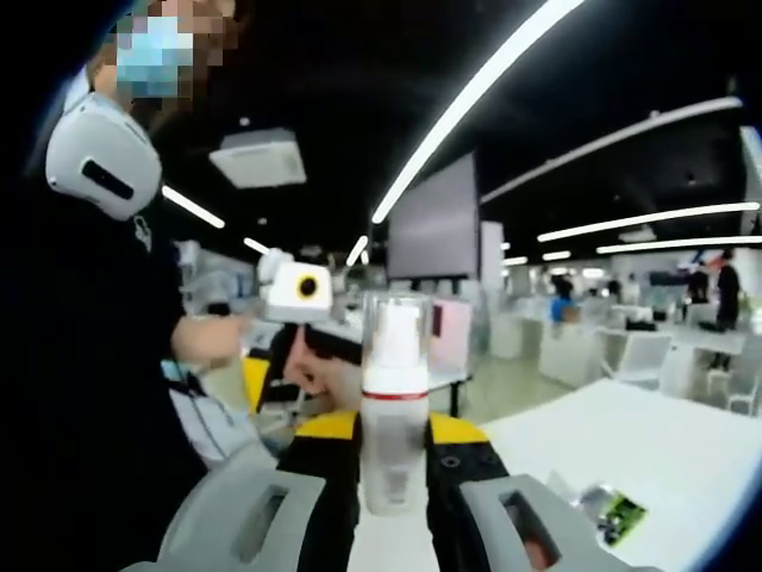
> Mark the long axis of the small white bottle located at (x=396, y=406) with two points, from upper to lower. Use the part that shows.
(x=398, y=293) and (x=394, y=516)
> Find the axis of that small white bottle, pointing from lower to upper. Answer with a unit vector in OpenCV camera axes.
(0.02, -1.00, 0.05)
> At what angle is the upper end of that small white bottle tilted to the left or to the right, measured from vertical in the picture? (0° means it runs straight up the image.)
to the right by 1 degree
